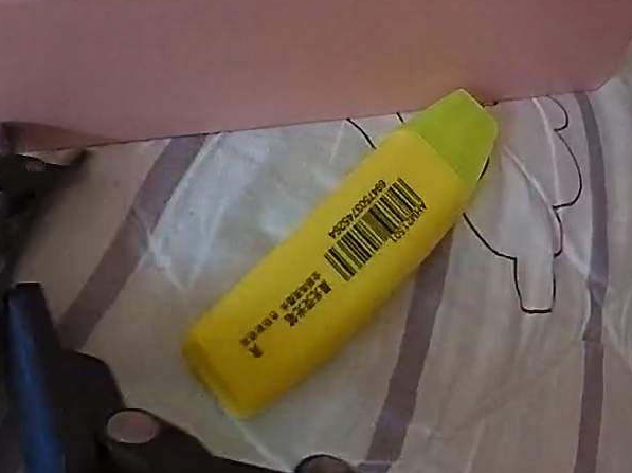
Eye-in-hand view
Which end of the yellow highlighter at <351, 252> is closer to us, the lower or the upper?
lower
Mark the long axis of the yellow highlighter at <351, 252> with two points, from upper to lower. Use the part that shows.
<479, 101> and <206, 386>
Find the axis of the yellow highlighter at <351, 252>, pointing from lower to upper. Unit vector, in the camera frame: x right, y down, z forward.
(0.63, -0.57, 0.53)
